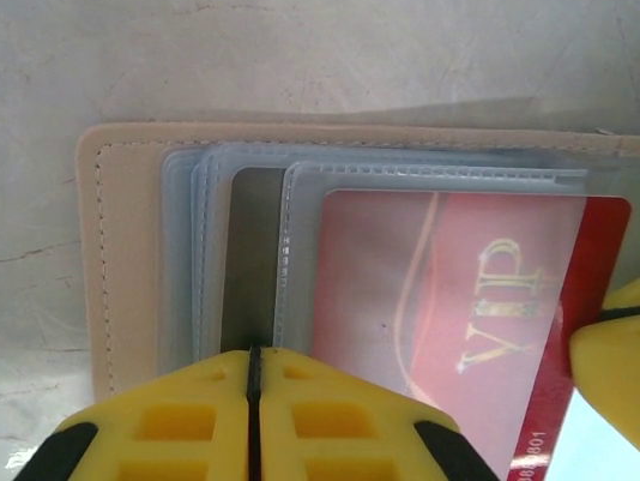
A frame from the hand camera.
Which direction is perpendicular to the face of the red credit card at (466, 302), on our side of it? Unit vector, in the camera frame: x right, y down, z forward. [0.13, 0.39, -0.91]
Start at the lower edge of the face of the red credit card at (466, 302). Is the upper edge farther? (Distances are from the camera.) No
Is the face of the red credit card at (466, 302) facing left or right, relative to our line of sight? Right
